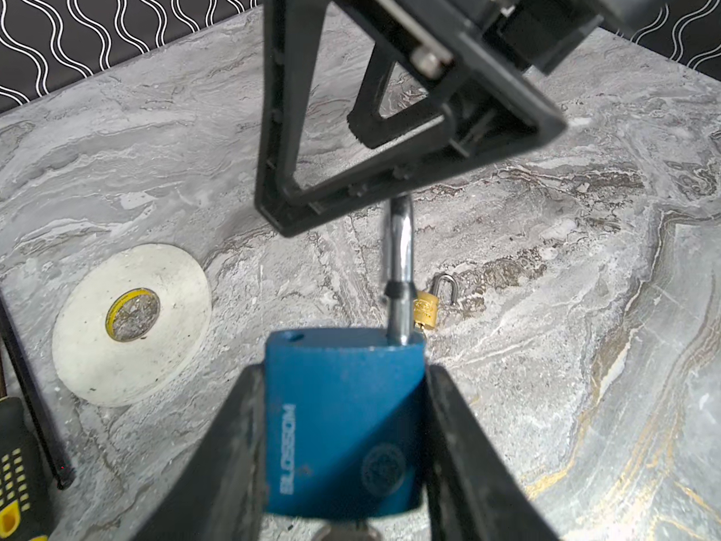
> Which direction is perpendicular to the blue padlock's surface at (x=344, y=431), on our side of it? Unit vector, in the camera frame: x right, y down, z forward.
(0.01, 0.12, -0.99)
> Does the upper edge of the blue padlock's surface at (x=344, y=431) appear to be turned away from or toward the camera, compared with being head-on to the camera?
Toward.
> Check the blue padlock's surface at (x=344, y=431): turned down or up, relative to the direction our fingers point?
Up.
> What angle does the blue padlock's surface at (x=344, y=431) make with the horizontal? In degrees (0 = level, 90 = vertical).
33°.
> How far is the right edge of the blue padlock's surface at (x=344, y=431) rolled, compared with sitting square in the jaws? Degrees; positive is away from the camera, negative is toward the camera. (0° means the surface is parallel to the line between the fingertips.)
-1
